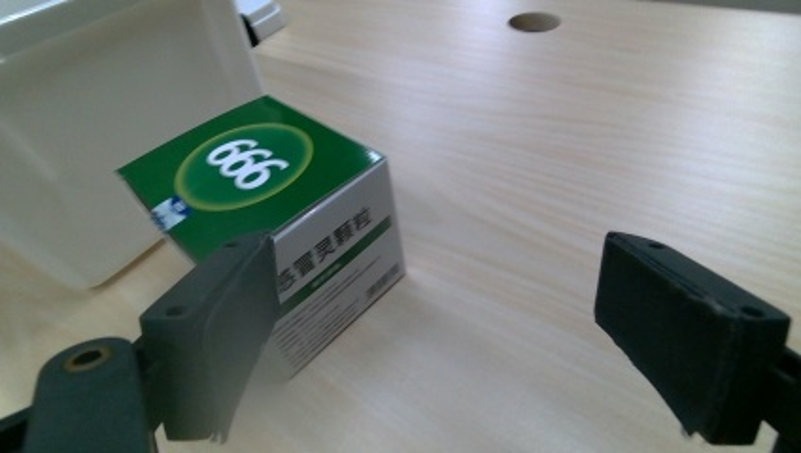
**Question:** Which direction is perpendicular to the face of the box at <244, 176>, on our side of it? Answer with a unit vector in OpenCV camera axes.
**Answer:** x=-0.10, y=-0.68, z=-0.73

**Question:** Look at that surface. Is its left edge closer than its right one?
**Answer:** no

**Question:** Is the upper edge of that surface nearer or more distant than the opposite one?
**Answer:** more distant

